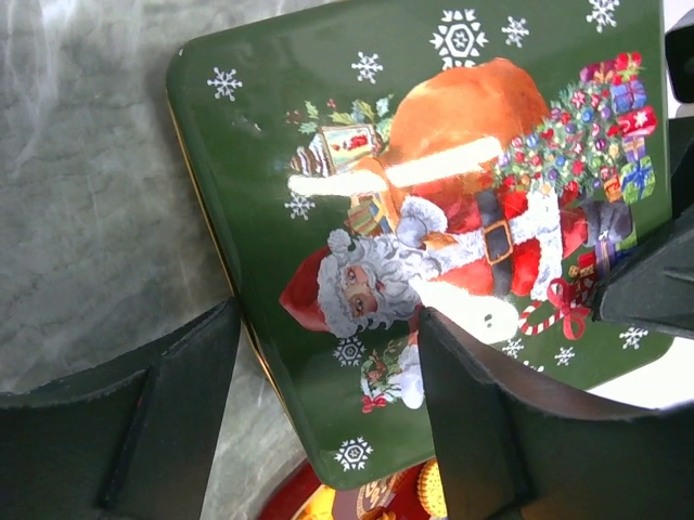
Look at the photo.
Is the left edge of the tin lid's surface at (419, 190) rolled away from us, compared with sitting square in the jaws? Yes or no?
no
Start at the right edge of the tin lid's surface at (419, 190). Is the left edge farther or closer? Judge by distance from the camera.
closer
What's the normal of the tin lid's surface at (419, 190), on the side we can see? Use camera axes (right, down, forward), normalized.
[0.24, 0.21, -0.95]
